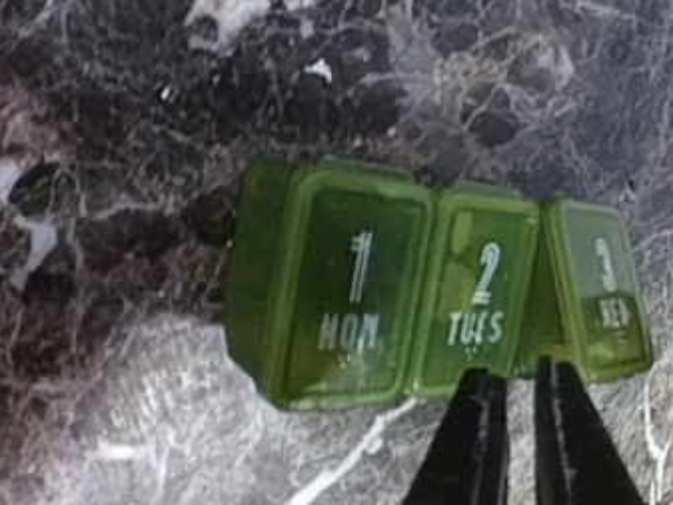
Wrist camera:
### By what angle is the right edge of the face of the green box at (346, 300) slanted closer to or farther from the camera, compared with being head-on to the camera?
farther by 33 deg

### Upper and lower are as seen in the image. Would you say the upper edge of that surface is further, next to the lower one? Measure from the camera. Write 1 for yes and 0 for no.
0

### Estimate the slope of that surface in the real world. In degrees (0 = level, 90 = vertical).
3 deg

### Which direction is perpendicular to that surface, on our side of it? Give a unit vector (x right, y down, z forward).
x=0.51, y=0.21, z=-0.83

